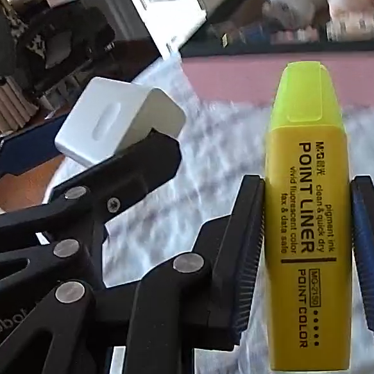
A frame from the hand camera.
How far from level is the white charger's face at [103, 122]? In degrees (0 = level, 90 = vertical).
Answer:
17°
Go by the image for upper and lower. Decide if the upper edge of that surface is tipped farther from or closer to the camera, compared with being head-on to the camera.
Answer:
farther
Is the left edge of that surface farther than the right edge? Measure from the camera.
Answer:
yes
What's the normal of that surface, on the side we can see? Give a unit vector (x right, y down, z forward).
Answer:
x=-0.59, y=-0.36, z=-0.72
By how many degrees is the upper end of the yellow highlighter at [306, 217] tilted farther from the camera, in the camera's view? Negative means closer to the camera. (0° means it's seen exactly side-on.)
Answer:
17
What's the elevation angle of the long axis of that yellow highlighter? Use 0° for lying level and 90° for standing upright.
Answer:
20°
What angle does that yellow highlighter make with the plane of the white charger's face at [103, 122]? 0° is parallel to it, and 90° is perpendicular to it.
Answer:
3°
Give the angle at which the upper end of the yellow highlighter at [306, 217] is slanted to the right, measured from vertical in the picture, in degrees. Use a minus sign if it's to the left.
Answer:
-1
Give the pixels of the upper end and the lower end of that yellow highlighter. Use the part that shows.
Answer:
[304, 62] and [309, 371]
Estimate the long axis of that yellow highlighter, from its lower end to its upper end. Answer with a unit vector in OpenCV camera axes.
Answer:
x=0.11, y=-0.95, z=0.30
